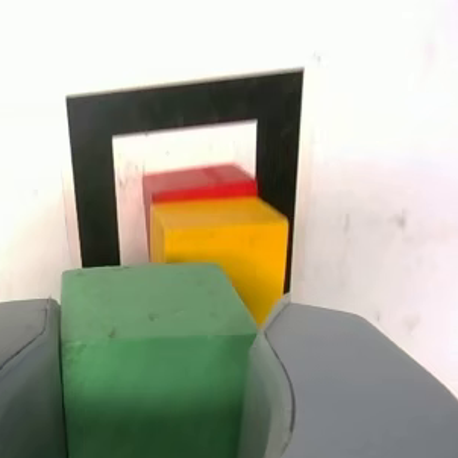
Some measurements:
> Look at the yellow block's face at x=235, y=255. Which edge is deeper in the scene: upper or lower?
Lower.
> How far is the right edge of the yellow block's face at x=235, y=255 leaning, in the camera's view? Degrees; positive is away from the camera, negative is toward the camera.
13
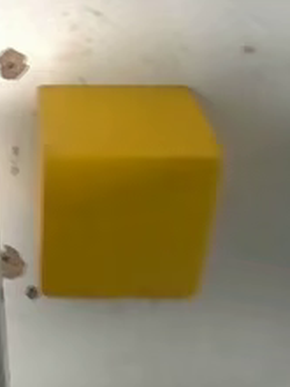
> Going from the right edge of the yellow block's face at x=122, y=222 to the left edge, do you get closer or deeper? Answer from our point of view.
Closer.
